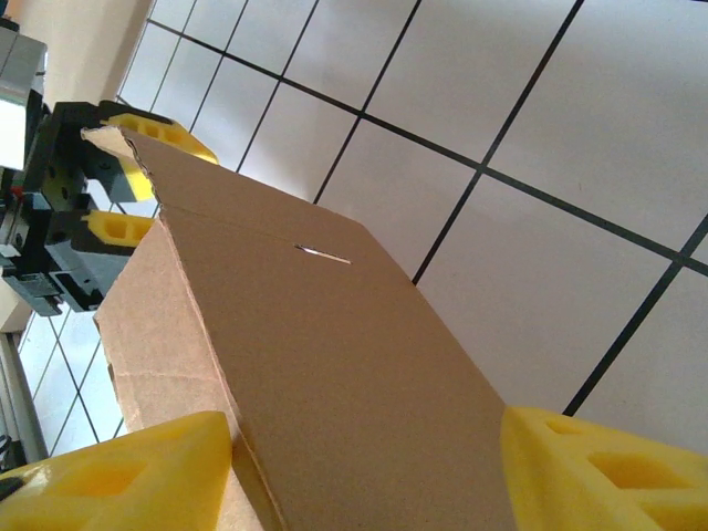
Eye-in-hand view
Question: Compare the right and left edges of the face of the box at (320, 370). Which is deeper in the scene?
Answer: right

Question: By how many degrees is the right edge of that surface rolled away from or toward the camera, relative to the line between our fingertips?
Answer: away by 39 degrees

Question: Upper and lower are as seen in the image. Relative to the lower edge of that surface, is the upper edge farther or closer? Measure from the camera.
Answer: farther

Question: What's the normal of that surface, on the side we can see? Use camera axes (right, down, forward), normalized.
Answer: (0.61, -0.71, -0.35)

